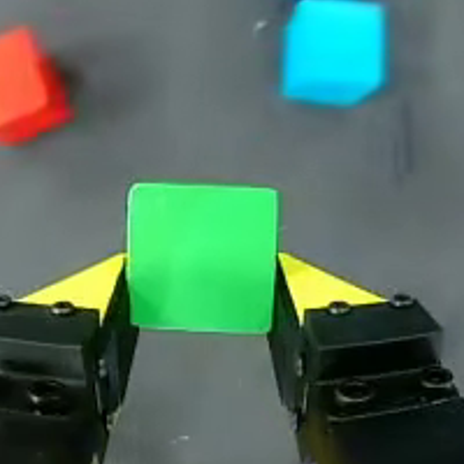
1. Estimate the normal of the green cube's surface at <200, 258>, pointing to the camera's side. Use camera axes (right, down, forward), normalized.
(0.03, 0.09, -1.00)
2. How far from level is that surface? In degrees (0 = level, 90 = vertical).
3 deg
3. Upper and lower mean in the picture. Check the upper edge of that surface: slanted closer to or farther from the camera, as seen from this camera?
Closer
